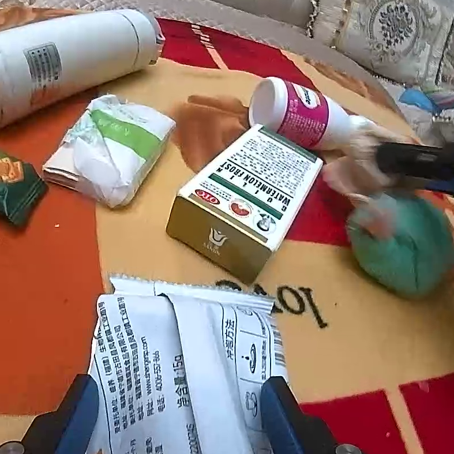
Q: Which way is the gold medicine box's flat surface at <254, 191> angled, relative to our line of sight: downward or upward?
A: up
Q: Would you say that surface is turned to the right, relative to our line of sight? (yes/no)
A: yes
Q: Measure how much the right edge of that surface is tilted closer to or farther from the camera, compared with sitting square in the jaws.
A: farther by 12 deg
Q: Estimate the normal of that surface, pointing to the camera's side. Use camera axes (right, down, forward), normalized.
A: (0.33, -0.66, -0.67)
